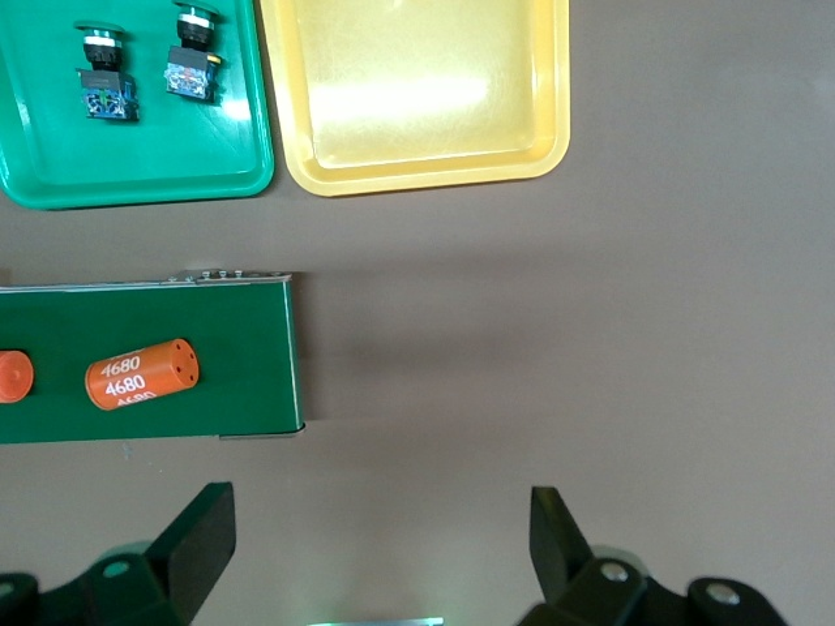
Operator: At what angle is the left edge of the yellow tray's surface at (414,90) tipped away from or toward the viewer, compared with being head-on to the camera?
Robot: toward by 2°
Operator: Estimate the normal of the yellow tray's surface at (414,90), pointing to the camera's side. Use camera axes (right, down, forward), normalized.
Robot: [0.03, 0.28, -0.96]
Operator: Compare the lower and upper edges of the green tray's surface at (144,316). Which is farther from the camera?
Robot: lower
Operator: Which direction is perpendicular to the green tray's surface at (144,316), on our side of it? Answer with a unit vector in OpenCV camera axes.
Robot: [0.06, 0.25, -0.97]
